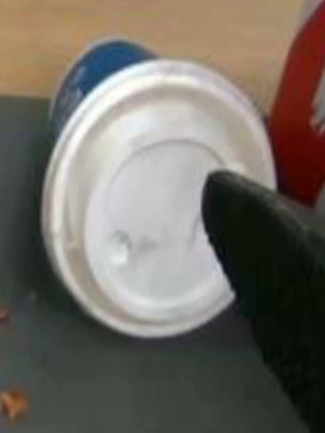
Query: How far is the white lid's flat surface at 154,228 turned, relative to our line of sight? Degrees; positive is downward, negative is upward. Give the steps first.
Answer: Normal (right, down, forward): x=0.28, y=0.36, z=-0.89
Result: 23
